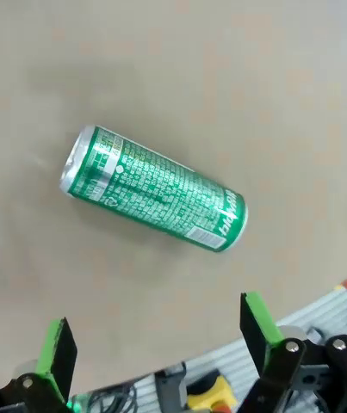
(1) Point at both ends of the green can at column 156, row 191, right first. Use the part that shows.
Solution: column 243, row 231 and column 69, row 154
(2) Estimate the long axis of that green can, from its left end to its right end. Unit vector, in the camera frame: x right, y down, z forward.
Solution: [0.85, 0.37, 0.37]
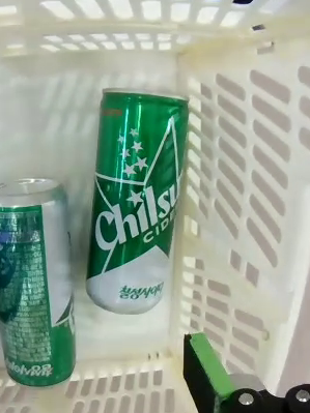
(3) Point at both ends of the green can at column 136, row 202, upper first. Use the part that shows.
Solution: column 147, row 91 and column 121, row 313
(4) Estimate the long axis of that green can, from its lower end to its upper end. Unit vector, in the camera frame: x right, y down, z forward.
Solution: [0.13, -0.96, -0.24]
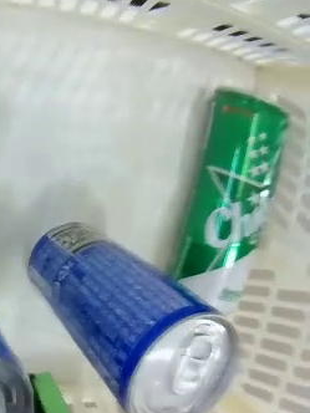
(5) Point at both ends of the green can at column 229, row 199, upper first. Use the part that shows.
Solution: column 248, row 94 and column 198, row 302
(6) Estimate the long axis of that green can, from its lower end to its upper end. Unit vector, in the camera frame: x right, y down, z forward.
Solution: [0.26, -0.96, -0.07]
